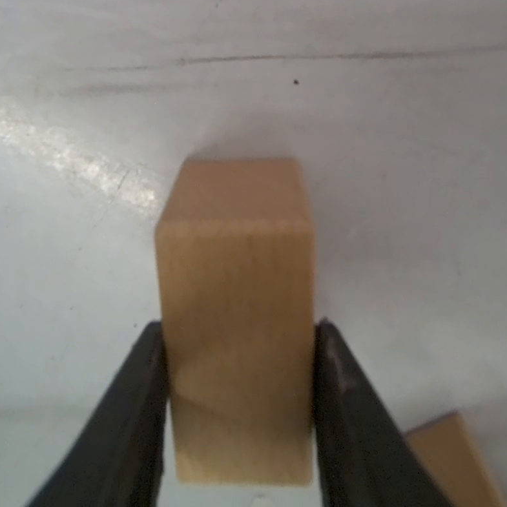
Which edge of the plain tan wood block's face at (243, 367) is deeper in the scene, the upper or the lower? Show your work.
Normal (right, down, forward): [0.01, 0.52, -0.85]
Result: the lower edge

